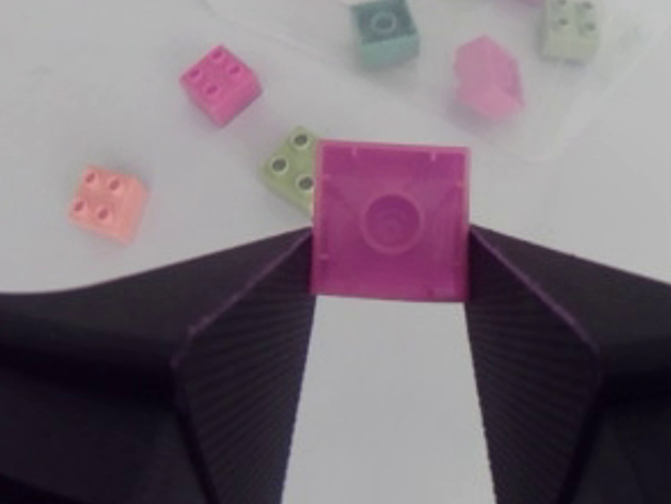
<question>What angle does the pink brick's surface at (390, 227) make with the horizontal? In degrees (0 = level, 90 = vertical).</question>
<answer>21 degrees</answer>
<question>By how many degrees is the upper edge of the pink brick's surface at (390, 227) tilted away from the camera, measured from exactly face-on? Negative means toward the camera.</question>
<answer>-2</answer>
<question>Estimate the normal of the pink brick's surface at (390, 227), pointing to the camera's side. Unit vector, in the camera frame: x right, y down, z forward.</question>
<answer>[-0.15, 0.09, -0.98]</answer>
